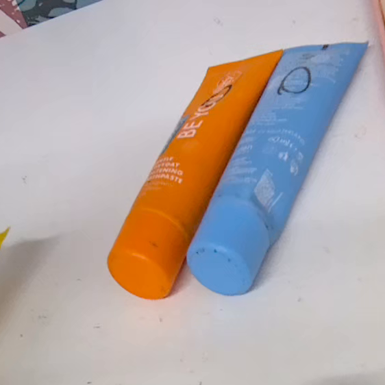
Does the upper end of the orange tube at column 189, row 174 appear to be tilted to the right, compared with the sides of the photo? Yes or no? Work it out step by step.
Ends: upper column 258, row 31; lower column 131, row 292
Result: yes
